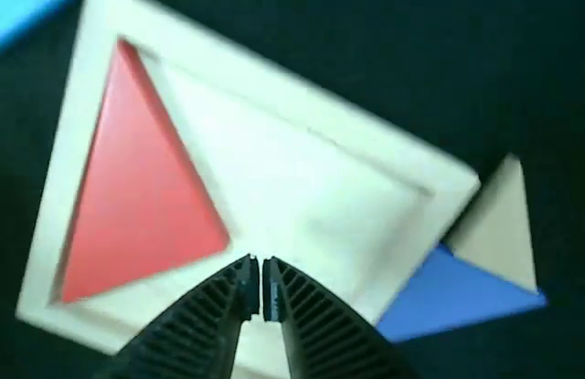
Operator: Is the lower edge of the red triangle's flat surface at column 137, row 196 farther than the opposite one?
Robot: Yes.
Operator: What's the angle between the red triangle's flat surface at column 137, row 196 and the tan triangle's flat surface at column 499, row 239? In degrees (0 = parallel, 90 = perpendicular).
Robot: 2 degrees.
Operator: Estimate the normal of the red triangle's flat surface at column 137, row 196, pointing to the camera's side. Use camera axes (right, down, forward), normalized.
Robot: [-0.02, 0.39, -0.92]
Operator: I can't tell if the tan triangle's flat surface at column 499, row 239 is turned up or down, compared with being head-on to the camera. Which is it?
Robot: Down.
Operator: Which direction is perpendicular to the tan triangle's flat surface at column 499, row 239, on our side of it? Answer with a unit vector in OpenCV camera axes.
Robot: [0.01, 0.39, -0.92]
